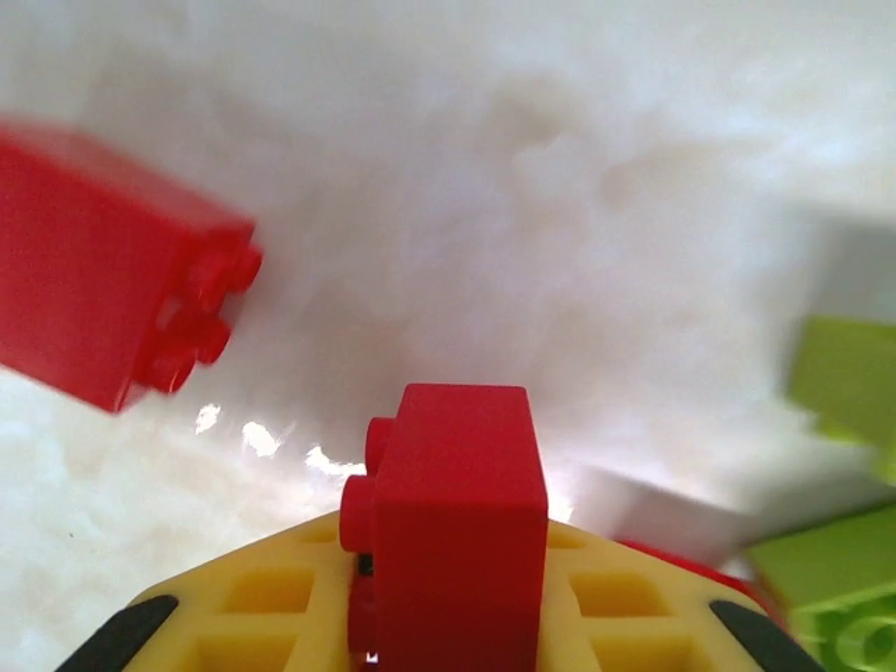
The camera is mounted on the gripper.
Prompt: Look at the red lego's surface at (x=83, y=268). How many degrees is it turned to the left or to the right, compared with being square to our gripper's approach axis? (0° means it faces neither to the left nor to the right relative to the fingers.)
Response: Right by 1 deg.

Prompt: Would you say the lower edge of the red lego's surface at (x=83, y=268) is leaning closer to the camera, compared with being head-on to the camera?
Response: No.

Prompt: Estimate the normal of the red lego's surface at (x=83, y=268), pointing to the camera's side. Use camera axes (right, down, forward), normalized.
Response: [0.02, 0.26, -0.96]

